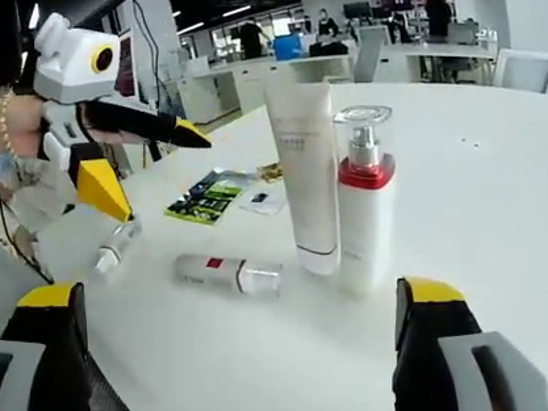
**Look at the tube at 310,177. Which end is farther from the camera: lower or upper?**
The lower end.

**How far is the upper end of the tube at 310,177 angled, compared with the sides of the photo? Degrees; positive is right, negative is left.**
-7

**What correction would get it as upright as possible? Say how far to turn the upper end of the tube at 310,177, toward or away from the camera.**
Turn it 4 deg toward the camera.

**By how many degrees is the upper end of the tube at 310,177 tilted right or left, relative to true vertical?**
1 deg right.

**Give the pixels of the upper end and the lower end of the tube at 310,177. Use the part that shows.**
295,79 and 319,276

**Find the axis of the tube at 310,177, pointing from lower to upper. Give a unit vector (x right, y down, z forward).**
[-0.16, -0.86, -0.49]

